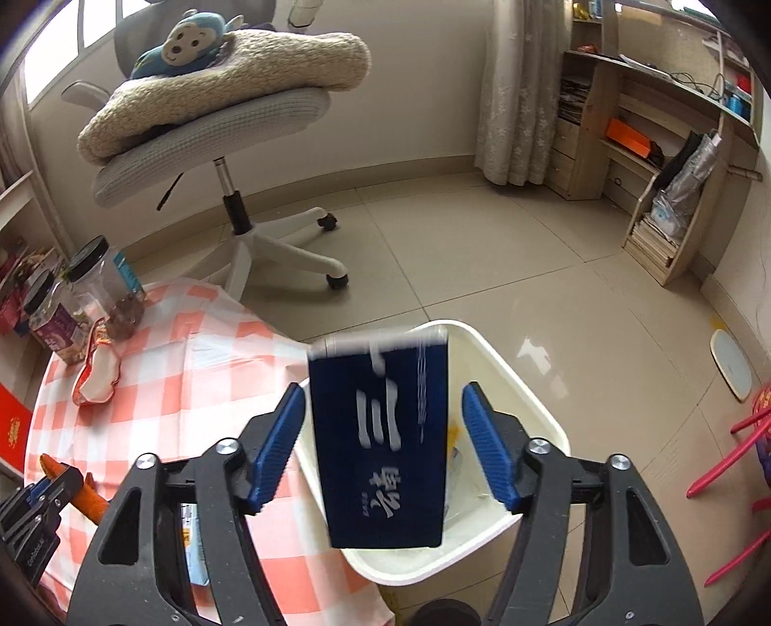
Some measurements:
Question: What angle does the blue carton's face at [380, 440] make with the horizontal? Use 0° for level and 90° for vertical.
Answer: 31 degrees

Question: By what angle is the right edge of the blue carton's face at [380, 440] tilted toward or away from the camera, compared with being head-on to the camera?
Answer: 3 degrees toward

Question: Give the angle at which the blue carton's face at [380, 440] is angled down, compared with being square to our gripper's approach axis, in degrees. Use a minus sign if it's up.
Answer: -26

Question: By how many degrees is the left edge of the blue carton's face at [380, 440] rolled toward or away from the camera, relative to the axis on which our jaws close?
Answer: 2 degrees away

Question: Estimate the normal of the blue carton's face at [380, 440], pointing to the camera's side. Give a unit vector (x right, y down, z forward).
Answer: (-0.04, -0.19, -0.98)

